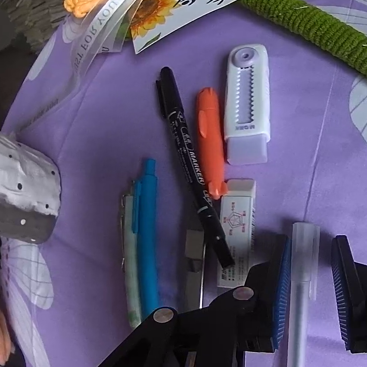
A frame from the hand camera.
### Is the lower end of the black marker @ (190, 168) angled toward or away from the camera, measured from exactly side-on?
Toward.

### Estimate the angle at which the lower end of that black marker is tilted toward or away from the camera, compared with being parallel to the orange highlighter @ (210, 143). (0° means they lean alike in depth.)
Toward by 10 degrees.

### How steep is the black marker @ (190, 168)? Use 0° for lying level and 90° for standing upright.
4 degrees.

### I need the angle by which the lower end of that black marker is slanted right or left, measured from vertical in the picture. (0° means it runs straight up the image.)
Right by 19 degrees.

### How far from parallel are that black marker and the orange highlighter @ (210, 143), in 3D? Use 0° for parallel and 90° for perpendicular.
17 degrees.

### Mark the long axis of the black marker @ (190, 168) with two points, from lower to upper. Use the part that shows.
(230, 265) and (163, 67)

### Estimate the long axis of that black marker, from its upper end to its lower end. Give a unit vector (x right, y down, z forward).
[0.29, 0.84, -0.47]

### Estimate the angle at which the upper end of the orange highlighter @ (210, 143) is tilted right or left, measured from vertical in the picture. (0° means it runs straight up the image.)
Left by 5 degrees.

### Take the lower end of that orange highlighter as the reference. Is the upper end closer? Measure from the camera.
Nope.

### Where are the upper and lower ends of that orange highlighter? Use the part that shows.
(207, 87) and (216, 199)

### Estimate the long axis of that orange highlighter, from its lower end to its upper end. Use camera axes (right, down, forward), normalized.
[-0.08, -0.95, 0.29]

